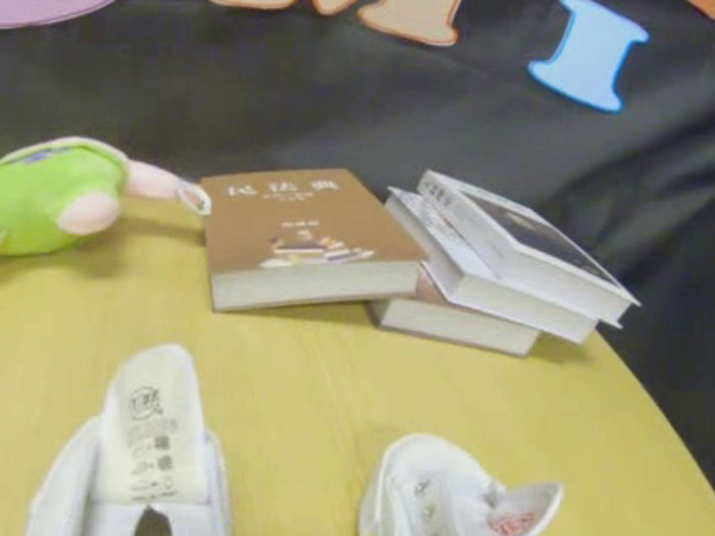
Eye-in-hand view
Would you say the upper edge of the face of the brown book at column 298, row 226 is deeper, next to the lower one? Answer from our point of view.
yes
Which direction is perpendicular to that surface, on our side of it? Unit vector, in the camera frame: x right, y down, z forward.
x=0.08, y=-0.88, z=-0.47
